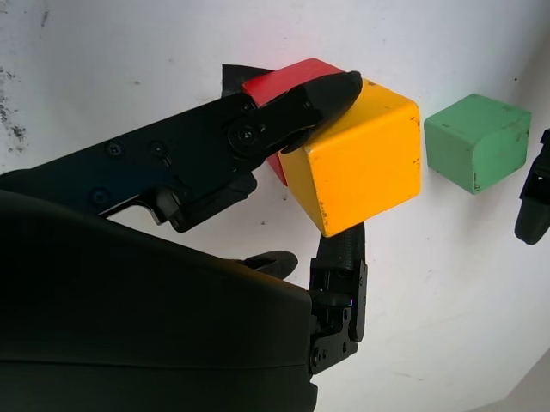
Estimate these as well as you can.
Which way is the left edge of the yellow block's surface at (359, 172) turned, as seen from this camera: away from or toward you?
Toward.
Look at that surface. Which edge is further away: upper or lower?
Lower.
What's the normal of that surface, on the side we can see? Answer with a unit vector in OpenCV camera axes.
x=0.34, y=0.50, z=-0.80
